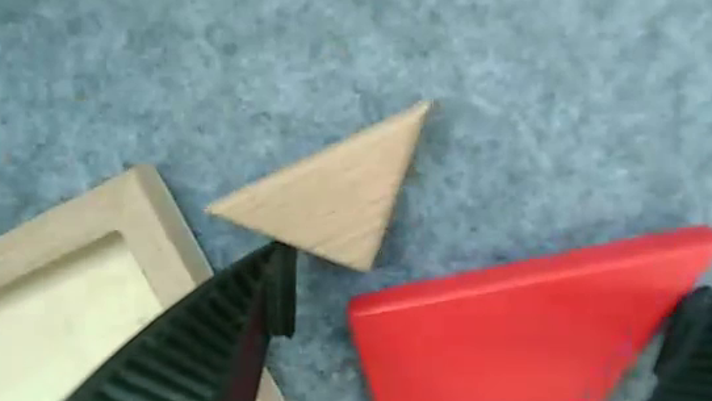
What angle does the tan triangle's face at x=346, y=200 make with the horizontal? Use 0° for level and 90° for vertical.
5°
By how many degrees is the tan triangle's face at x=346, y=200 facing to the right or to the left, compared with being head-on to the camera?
6° to the left
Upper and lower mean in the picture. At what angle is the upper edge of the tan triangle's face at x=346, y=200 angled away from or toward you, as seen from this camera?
20° toward me
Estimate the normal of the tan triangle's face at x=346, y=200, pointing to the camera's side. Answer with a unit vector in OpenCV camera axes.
(-0.09, 0.33, -0.94)
